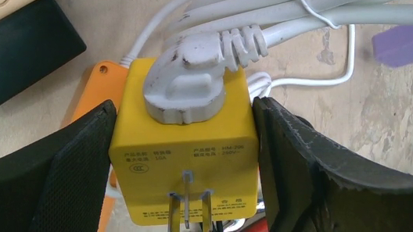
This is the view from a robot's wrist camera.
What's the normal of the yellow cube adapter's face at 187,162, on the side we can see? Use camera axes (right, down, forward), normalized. [0.08, 0.65, -0.76]
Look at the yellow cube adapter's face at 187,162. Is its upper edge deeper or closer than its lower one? Closer
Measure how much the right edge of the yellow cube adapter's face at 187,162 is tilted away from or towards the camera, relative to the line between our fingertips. 5 degrees away from the camera
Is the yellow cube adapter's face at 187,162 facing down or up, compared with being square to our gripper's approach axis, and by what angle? 19 degrees up
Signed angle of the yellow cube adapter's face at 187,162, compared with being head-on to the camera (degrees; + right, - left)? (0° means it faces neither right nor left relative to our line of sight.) 3
